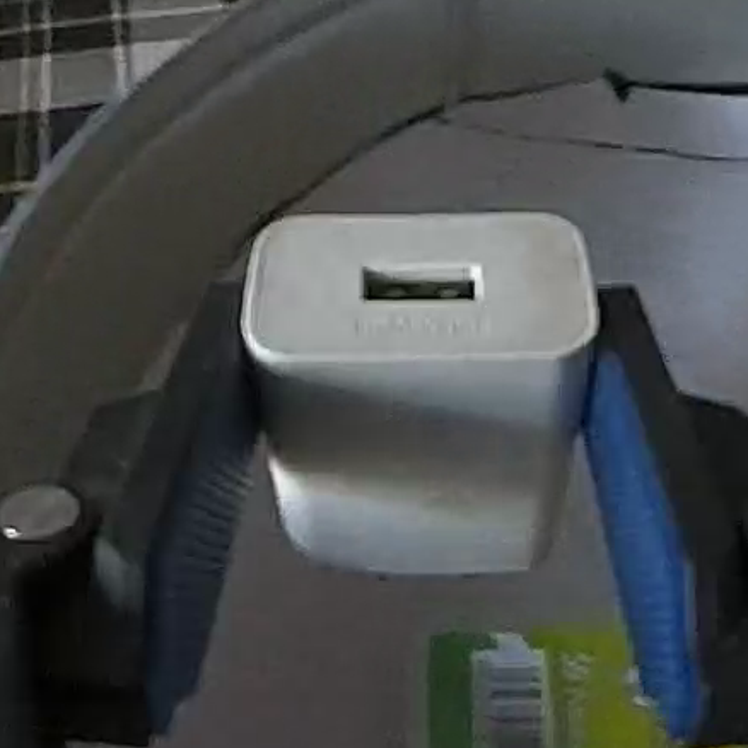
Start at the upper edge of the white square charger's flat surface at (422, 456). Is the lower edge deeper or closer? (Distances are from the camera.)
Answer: Deeper.
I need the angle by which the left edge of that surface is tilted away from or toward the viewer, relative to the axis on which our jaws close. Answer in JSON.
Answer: {"direction": "away", "degrees": 2}
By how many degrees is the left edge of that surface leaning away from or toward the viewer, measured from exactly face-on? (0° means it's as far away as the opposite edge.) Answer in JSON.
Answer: {"direction": "away", "degrees": 2}
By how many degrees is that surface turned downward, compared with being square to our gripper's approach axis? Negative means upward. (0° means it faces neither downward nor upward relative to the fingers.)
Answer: 12
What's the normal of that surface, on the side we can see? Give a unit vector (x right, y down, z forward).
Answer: (-0.06, 0.71, -0.70)
